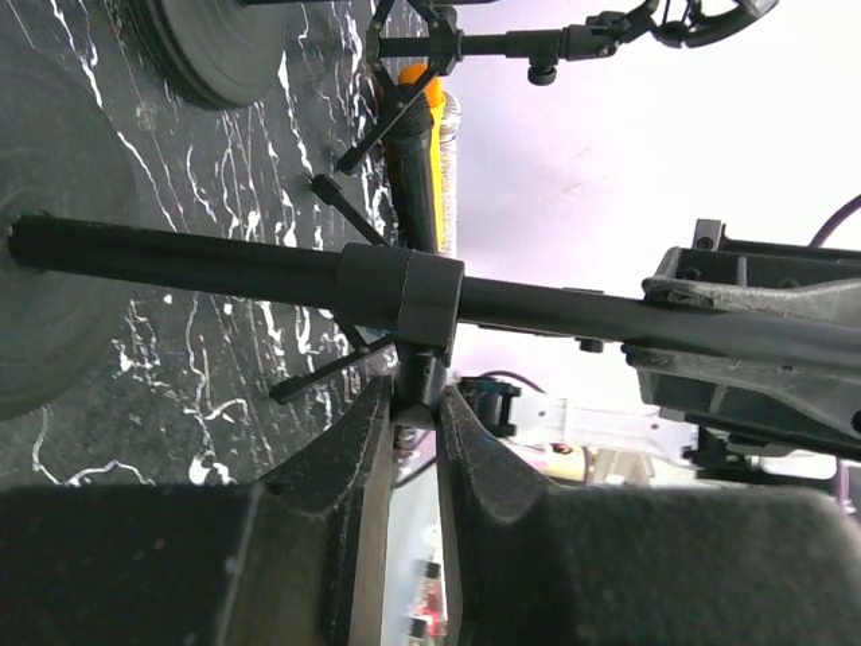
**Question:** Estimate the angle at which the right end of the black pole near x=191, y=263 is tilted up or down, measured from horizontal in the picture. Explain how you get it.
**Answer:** Ends: right x=338, y=284; left x=8, y=238
Result: down by 8 degrees

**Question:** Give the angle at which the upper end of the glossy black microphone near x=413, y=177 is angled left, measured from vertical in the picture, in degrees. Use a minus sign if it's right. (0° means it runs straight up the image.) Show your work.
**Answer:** Ends: upper x=407, y=94; lower x=419, y=254
Result: 4

